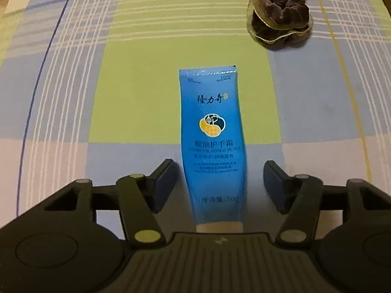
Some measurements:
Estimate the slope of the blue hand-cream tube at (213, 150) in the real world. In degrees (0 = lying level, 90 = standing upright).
9 degrees
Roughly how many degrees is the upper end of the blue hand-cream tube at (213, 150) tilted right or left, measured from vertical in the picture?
left by 4 degrees
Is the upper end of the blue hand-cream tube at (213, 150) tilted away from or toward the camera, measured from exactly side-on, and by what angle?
away by 3 degrees
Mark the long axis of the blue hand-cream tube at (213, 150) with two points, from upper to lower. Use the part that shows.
(208, 67) and (220, 233)
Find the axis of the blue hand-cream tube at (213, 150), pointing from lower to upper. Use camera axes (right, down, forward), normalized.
(-0.06, -1.00, 0.06)
